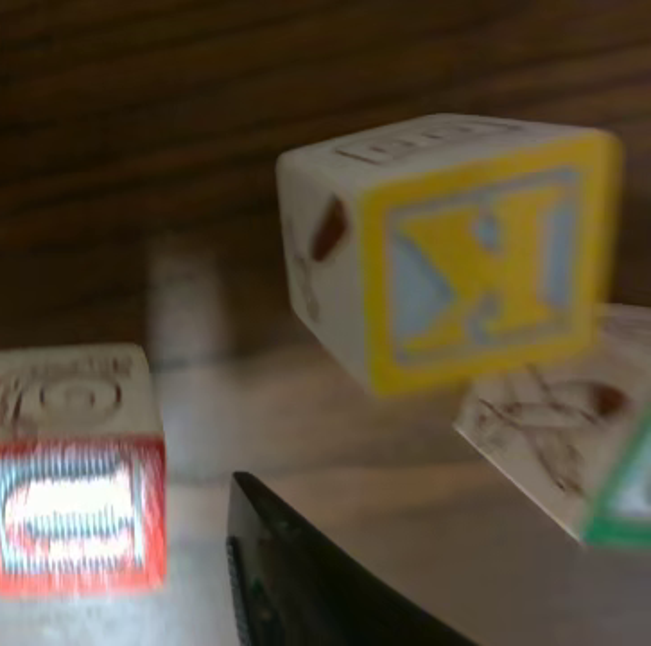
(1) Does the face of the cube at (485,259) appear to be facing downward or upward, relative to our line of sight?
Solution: Downward
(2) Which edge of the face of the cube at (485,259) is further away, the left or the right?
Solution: The right edge
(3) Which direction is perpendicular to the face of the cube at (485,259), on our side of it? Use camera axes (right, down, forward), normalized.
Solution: [0.35, 0.37, -0.86]
